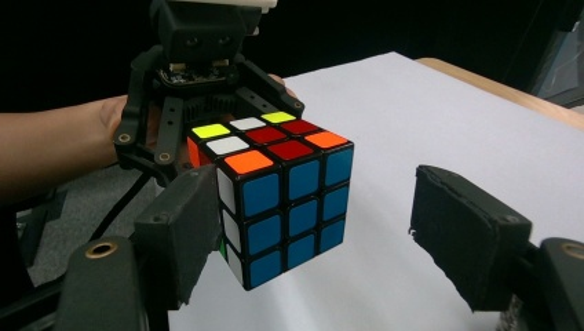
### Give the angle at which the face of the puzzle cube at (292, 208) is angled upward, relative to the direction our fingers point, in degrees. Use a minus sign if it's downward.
-5

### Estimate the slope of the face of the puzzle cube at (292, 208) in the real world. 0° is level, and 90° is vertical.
80 deg

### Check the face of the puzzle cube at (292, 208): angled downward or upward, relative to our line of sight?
Down

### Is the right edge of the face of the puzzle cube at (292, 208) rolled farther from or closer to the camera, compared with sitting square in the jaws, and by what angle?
31 deg farther

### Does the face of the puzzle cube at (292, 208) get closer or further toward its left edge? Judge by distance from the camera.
Closer

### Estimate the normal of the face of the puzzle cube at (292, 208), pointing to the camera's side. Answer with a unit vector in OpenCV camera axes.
[0.52, 0.33, -0.79]

